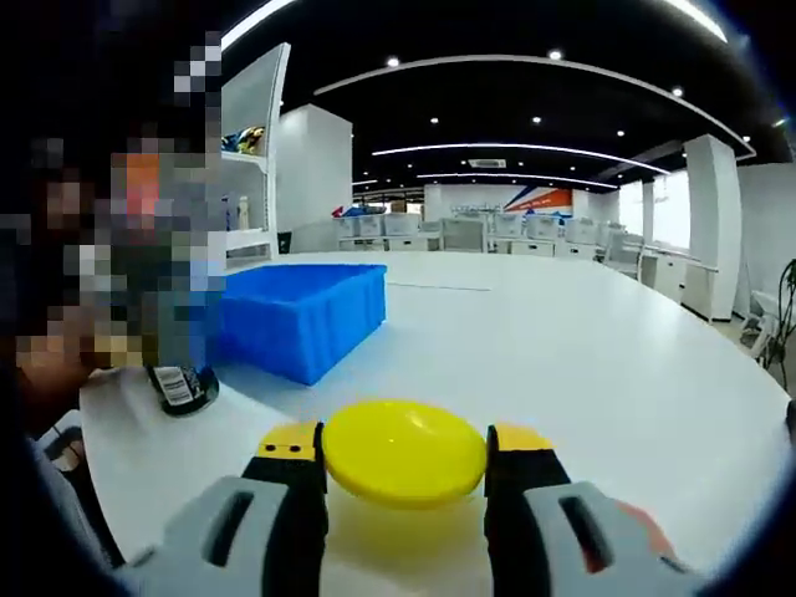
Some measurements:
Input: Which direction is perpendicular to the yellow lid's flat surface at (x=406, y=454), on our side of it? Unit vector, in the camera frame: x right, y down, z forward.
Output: (0.06, -0.97, -0.23)
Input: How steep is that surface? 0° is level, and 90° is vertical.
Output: 6°.
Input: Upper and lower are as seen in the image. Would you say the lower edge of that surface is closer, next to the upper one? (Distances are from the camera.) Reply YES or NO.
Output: YES
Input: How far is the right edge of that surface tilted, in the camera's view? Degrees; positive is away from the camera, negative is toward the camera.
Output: 5
